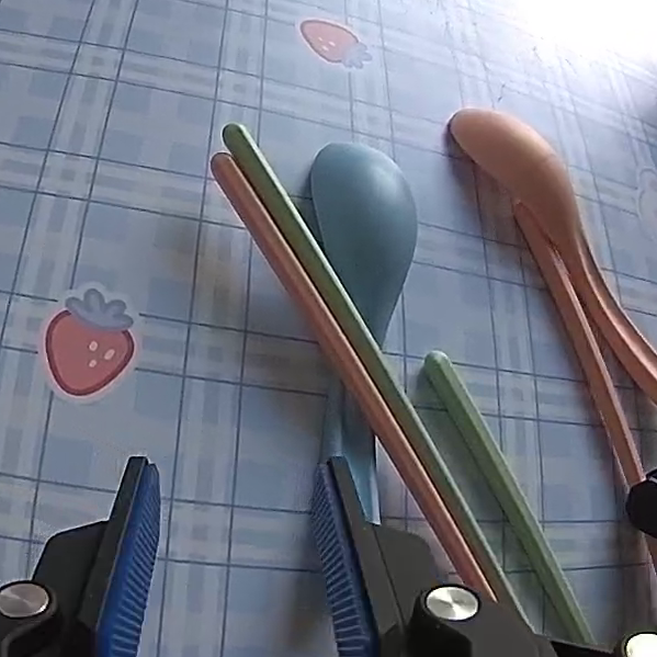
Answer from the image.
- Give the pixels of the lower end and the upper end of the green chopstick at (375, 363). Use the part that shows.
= (512, 606) and (227, 124)
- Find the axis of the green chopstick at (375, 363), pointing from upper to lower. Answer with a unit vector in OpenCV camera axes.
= x=0.51, y=0.85, z=-0.07
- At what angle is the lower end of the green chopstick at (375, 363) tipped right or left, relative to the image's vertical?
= 31° right.
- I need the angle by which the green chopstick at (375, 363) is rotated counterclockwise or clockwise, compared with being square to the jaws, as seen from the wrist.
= 33° counterclockwise.
